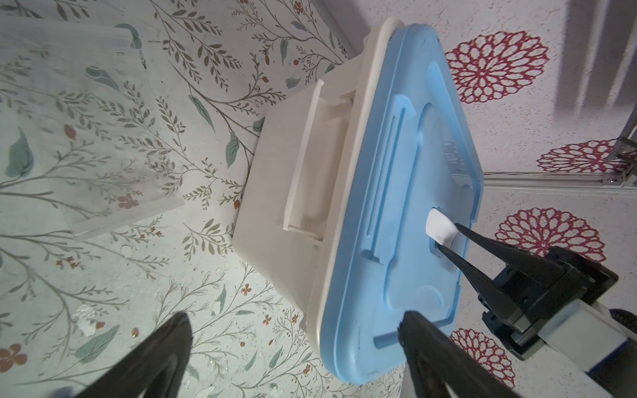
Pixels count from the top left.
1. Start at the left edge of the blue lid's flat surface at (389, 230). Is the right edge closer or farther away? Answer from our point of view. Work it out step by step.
Normal (right, down, forward): [0.76, 0.09, -0.64]
Result: Farther away
